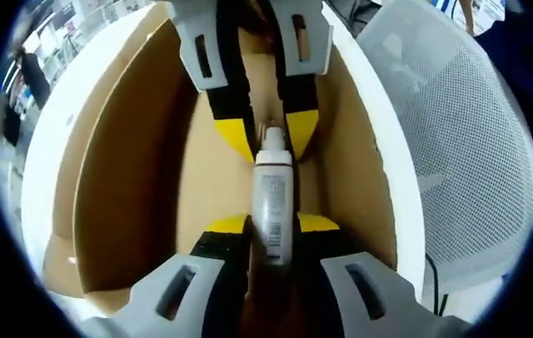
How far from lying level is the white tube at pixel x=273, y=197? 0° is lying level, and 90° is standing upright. 5°
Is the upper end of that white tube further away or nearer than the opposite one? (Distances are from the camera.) further away
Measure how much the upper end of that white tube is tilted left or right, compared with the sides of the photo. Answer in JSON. {"direction": "left", "degrees": 2}
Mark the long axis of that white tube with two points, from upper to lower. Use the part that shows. x=271, y=126 and x=275, y=267
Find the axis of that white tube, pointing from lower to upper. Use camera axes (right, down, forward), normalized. (-0.01, -0.91, 0.41)
